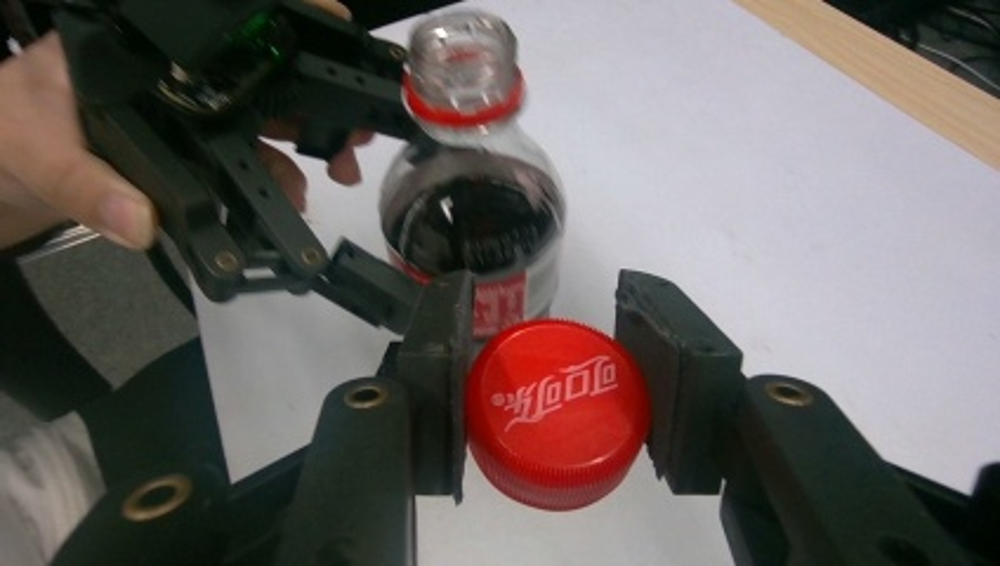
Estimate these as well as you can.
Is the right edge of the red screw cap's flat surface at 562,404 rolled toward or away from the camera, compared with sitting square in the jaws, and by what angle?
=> Away from the camera by 1 deg
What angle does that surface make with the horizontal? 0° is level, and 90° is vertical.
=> 8 deg
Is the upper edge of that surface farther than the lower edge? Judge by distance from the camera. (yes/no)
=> Yes
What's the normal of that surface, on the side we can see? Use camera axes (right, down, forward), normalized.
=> [0.03, -0.62, -0.78]
